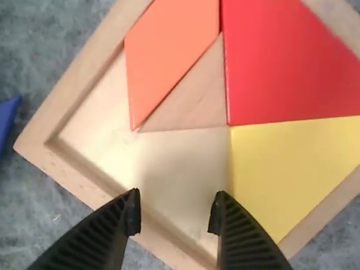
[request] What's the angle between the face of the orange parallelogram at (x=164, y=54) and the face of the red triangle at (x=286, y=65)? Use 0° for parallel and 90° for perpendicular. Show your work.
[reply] Normal (right, down, forward): x=0.06, y=0.11, z=-0.99
Other normal: x=0.04, y=0.12, z=-0.99
Result: 1°
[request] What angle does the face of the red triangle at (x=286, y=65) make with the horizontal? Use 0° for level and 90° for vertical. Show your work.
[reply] Normal (right, down, forward): x=0.04, y=0.12, z=-0.99
Up: x=0.05, y=0.14, z=-0.99
Result: 1°
